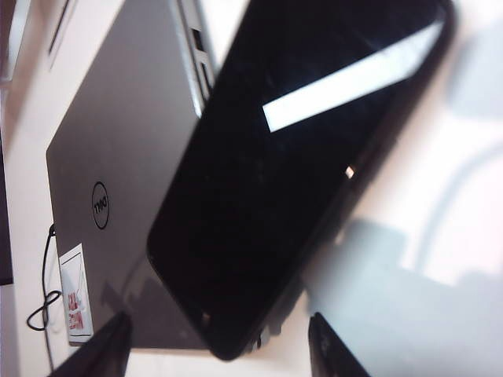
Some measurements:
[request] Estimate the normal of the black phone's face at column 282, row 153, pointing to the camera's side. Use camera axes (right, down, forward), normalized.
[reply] x=-0.67, y=0.01, z=-0.74
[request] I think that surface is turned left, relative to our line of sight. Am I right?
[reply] Yes
